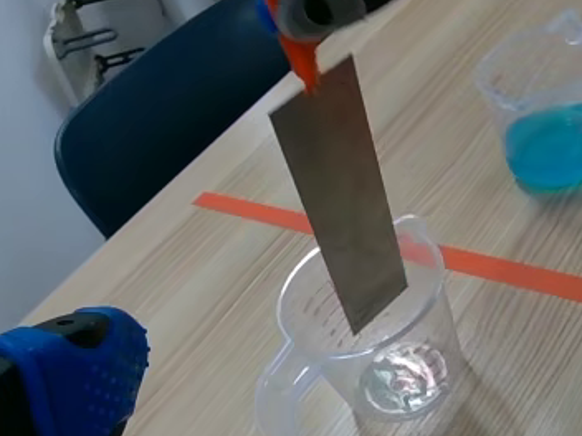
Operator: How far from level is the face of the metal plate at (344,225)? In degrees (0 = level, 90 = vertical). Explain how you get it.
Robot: Normal (right, down, forward): x=0.62, y=0.43, z=-0.66
Up: x=-0.40, y=-0.74, z=-0.54
Result: 78 degrees.
